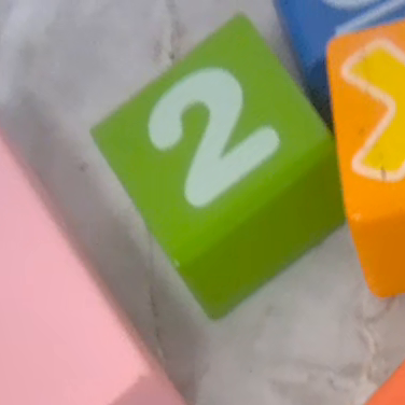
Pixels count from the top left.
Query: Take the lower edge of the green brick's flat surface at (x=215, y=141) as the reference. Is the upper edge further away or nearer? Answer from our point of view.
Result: Further away.
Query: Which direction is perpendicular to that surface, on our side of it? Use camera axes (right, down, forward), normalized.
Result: [-0.37, -0.56, -0.74]
